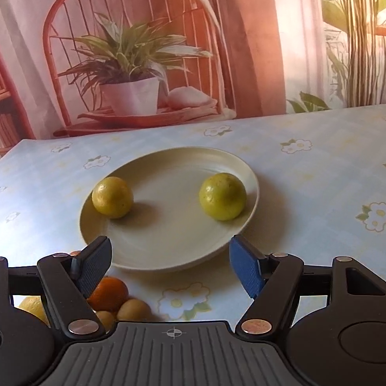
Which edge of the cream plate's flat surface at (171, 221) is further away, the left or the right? left
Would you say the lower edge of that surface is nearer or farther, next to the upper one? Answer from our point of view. nearer
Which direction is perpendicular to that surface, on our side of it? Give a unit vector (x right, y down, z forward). (-0.20, -0.75, -0.63)
